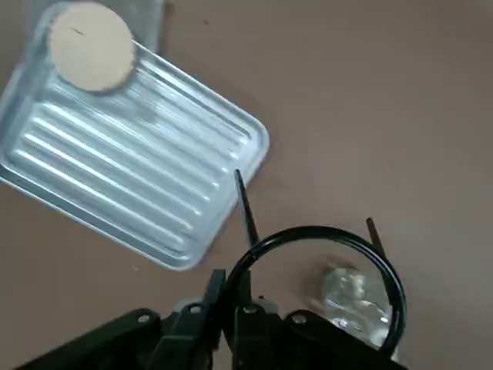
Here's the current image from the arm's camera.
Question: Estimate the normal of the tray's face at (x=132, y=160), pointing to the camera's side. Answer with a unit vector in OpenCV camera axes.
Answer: (0.08, 0.16, -0.98)

